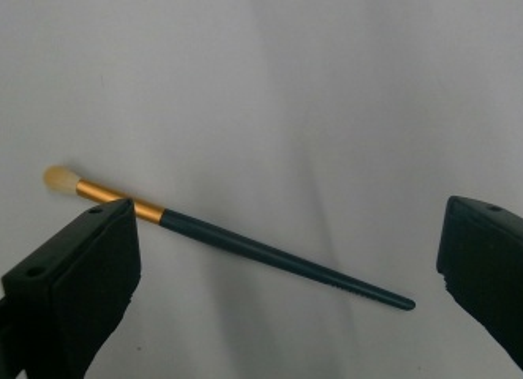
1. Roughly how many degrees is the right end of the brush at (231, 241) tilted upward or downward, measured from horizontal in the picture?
20 degrees down
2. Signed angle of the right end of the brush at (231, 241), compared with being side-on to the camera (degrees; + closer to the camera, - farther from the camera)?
-4
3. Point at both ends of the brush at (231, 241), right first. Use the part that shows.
(413, 308) and (45, 172)
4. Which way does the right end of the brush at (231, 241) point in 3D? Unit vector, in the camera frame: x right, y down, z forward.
x=0.93, y=0.36, z=0.08
